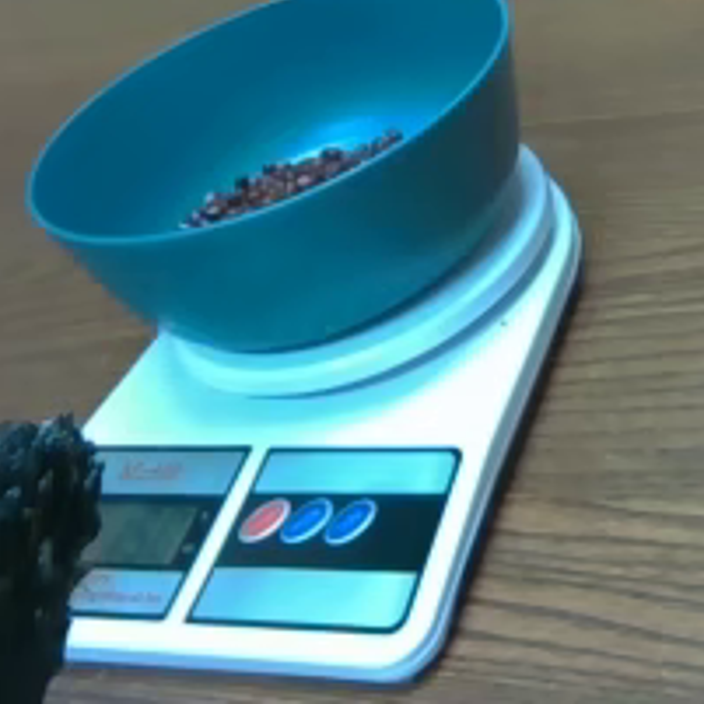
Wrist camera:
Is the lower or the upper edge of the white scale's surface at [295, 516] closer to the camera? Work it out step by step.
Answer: Normal (right, down, forward): (-0.40, -0.65, -0.65)
Result: lower
